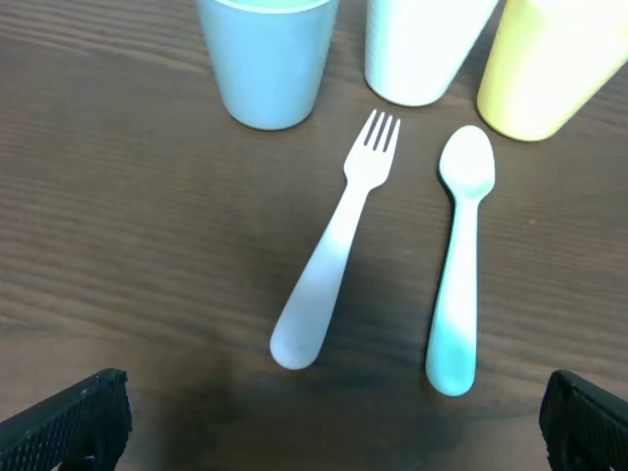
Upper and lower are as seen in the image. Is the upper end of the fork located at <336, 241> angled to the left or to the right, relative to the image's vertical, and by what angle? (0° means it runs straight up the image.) to the right by 22 degrees
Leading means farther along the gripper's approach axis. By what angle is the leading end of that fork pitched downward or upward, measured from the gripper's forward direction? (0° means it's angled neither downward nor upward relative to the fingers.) upward by 30 degrees
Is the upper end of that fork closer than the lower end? no
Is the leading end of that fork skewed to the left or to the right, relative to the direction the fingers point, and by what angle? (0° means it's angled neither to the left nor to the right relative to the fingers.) to the right by 21 degrees
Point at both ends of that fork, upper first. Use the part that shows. <388, 115> and <285, 367>
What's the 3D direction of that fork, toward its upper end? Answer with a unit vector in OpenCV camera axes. [0.35, -0.77, 0.53]
